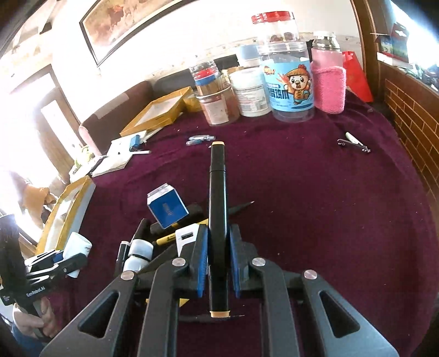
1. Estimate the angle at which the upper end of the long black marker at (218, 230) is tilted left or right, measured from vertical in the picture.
0 degrees
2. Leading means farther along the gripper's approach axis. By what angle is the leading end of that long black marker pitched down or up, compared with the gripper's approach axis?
44 degrees up
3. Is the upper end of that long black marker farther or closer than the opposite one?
Farther
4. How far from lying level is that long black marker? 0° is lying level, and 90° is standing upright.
11 degrees
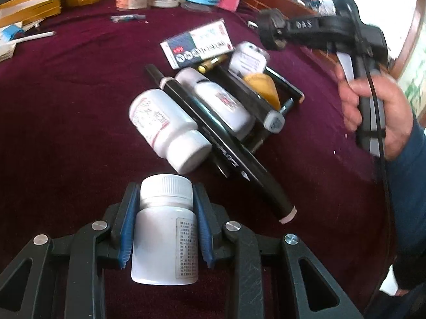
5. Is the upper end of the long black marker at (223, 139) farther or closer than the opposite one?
Farther
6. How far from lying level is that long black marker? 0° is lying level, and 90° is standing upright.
3 degrees
